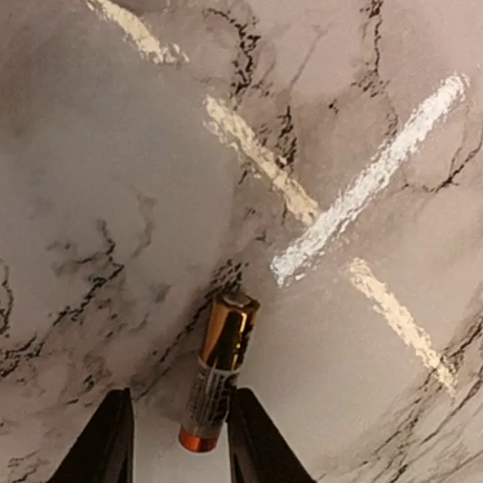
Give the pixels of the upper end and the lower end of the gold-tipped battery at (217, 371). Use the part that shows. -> (238, 289) and (194, 451)
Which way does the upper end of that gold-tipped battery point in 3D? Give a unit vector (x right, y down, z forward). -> (0.21, -0.94, -0.29)
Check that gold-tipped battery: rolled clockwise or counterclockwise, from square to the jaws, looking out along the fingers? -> CW.
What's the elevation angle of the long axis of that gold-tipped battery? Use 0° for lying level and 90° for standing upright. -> 1°.
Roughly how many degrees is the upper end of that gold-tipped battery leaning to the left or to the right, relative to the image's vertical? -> 15° right.
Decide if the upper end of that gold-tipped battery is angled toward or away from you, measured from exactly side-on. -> Toward.
